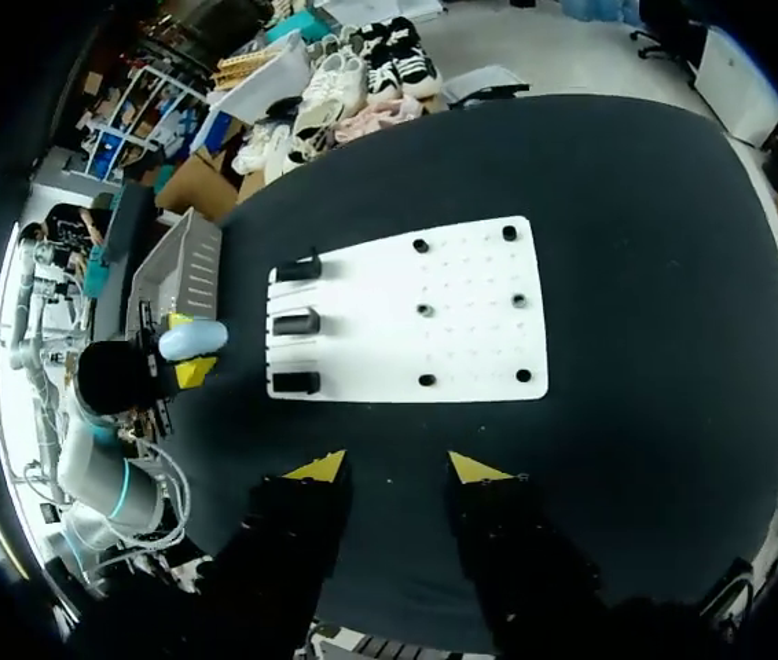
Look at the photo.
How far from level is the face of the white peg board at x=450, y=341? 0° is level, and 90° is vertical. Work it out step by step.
Normal (right, down, forward): [-0.42, -0.11, -0.90]
Up: [-0.42, -0.11, -0.90]
Result: 0°

